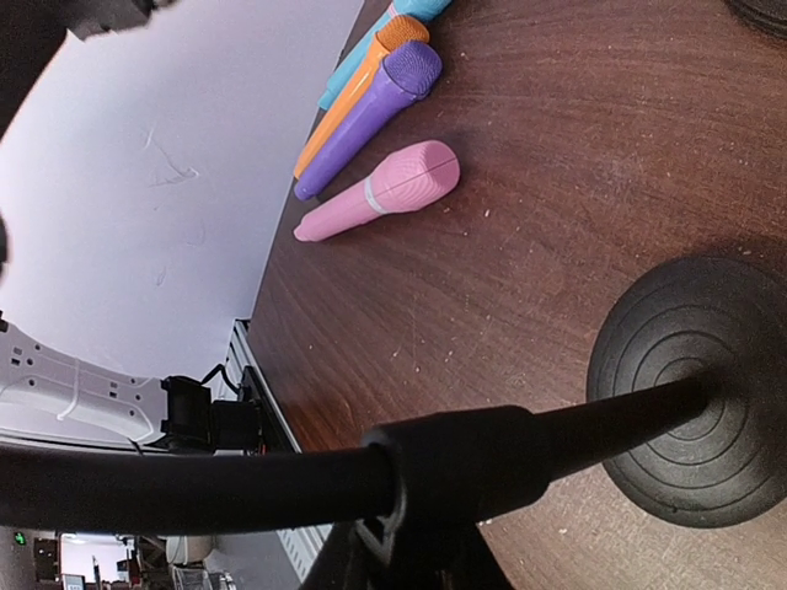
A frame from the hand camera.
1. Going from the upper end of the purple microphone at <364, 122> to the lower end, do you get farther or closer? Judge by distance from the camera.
farther
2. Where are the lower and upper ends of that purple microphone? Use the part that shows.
<298, 197> and <434, 50>
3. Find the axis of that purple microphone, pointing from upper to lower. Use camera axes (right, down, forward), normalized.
x=-0.56, y=0.28, z=0.78
